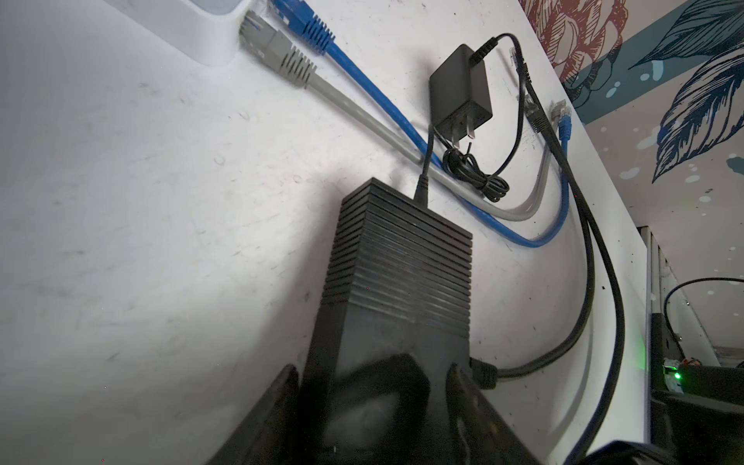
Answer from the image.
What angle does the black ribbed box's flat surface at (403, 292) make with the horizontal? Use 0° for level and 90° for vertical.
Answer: 3 degrees
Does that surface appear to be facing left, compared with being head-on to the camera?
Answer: No
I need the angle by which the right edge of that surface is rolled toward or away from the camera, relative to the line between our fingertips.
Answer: Away from the camera by 30 degrees
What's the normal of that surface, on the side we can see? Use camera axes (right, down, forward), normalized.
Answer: (0.51, -0.24, -0.82)
